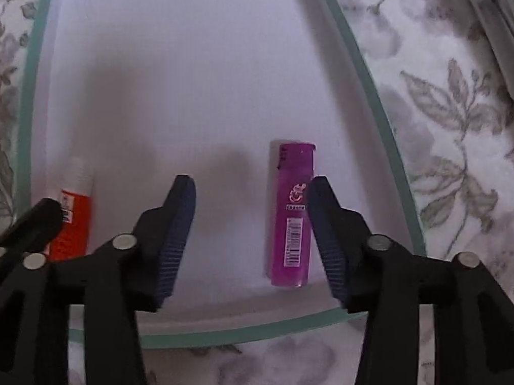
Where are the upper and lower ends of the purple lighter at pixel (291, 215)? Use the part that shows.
(295, 141) and (285, 287)
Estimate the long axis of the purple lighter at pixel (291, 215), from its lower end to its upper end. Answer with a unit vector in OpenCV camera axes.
(0.07, -0.99, 0.08)
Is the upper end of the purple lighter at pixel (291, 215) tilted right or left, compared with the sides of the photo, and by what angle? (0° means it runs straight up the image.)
Right by 4 degrees
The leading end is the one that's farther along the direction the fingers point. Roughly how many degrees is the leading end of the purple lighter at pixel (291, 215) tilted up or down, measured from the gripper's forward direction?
Up by 54 degrees
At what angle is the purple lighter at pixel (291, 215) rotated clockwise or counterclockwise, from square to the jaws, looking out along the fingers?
Clockwise by 5 degrees
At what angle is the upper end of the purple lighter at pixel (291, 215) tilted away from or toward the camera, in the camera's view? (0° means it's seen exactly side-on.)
Away from the camera by 1 degree
